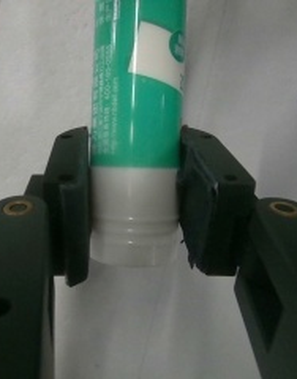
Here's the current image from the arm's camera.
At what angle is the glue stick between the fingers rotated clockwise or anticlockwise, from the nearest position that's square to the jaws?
2 degrees clockwise
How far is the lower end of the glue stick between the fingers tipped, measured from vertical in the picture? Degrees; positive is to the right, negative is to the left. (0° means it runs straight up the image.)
-2
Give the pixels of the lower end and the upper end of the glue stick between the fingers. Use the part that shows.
x=130, y=265 and x=141, y=0
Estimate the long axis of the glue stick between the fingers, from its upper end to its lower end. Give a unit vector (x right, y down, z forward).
[-0.05, 0.99, 0.09]
